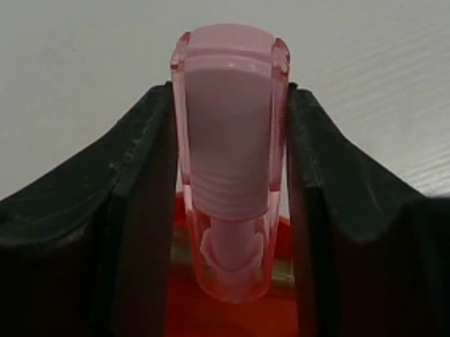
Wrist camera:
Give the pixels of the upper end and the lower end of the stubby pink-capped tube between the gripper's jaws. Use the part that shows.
<224, 25> and <239, 301>
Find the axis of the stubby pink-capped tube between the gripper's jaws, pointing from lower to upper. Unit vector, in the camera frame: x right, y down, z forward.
[-0.05, -0.67, -0.74]
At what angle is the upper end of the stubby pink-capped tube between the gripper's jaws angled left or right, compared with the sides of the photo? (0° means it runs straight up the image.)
Left by 3°
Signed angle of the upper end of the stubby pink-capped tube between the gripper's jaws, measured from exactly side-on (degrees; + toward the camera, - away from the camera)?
50
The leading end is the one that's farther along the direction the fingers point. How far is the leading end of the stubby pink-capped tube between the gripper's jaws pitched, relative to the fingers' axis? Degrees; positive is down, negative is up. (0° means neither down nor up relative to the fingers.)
-75
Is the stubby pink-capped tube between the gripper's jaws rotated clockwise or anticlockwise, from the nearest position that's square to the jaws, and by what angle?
0°
